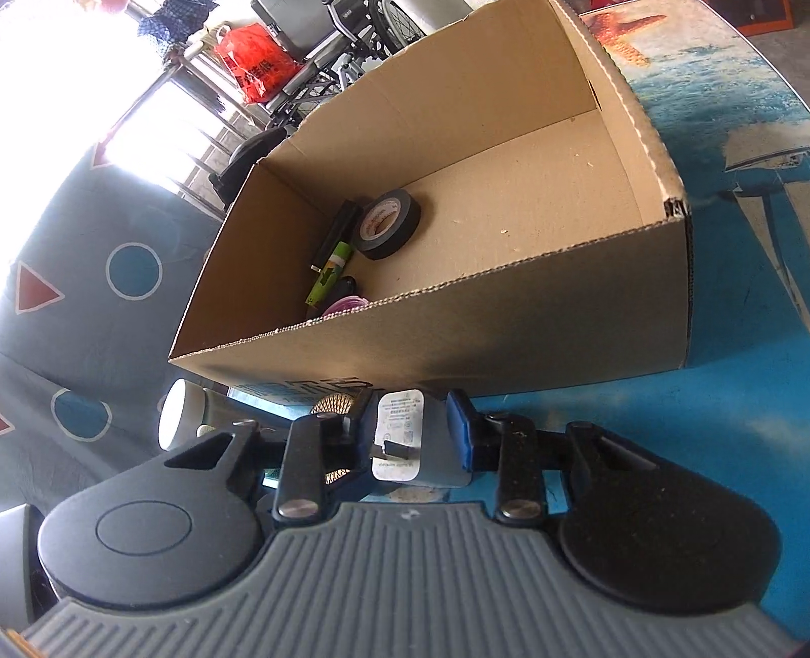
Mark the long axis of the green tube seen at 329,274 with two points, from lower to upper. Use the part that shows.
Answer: 310,307 and 348,242
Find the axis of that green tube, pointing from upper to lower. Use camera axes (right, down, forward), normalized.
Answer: x=-0.47, y=0.87, z=-0.13
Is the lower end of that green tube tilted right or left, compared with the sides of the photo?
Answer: Left.
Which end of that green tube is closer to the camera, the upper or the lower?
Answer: Lower.
